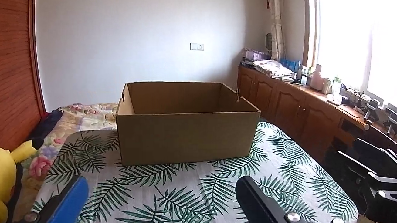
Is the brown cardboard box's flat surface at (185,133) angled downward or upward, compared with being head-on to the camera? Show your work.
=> Normal (right, down, forward): (0.28, 0.43, -0.86)
Result: Down.
